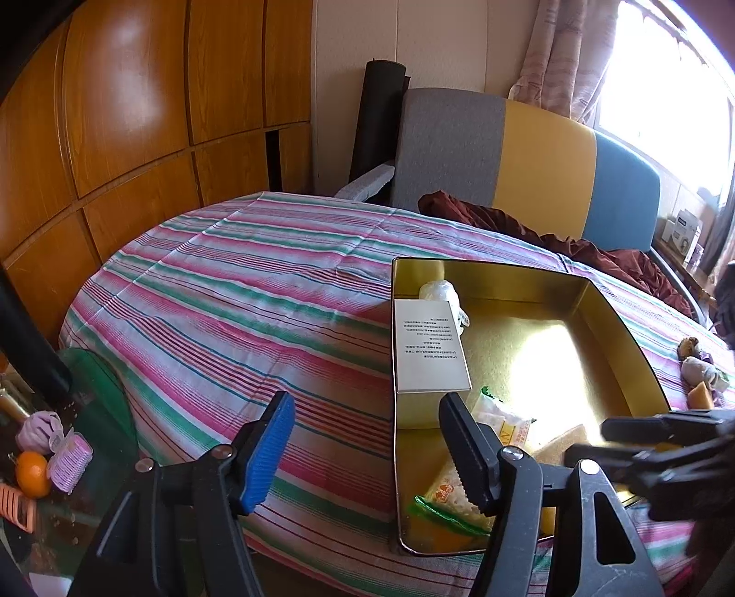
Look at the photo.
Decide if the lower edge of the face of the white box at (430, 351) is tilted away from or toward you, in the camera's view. Toward.
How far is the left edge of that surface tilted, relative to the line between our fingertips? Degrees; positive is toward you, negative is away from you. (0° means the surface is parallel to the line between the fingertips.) -1
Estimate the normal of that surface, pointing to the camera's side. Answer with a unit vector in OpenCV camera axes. [0.00, -0.80, -0.60]
